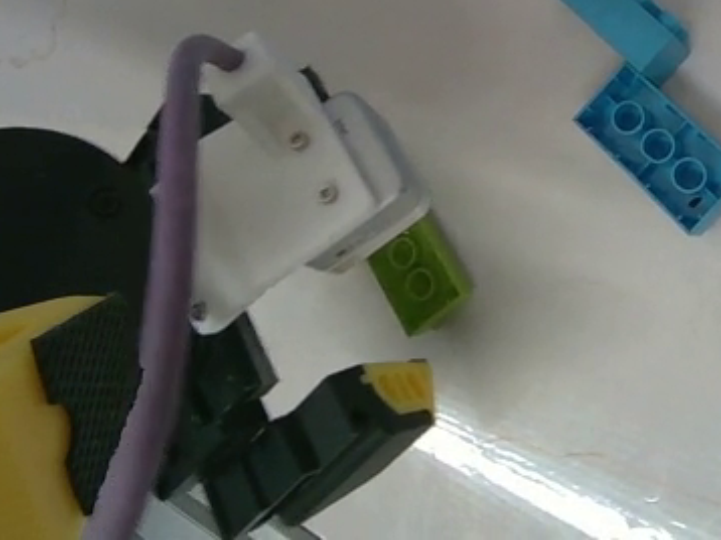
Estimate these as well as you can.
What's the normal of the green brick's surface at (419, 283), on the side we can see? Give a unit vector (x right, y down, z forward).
(-0.45, -0.04, -0.89)
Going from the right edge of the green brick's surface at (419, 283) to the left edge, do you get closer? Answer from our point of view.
nope
